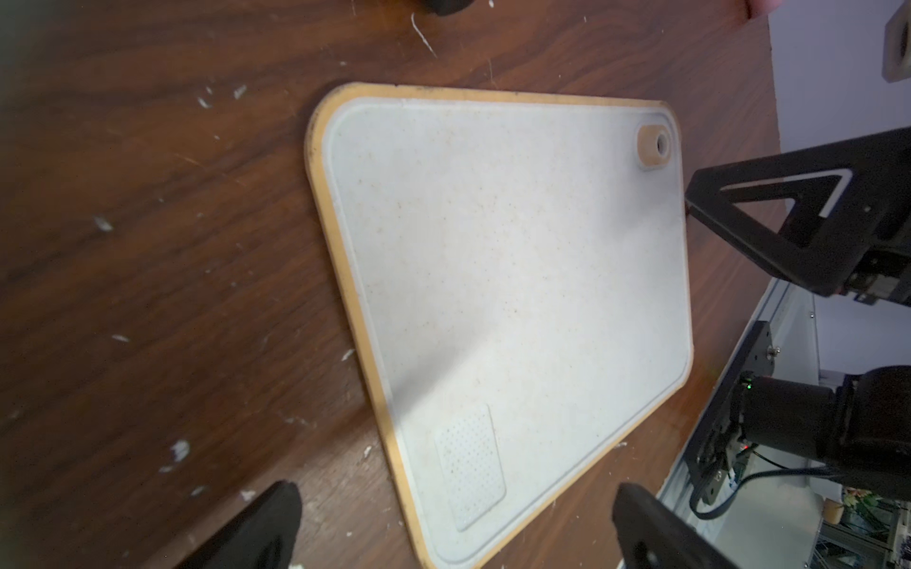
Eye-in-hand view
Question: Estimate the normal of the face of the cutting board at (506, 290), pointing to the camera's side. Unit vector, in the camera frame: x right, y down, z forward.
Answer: (0.54, 0.01, -0.84)

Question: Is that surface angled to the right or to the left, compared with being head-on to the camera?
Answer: right

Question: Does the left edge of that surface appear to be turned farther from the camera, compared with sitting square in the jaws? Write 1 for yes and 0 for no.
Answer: 0

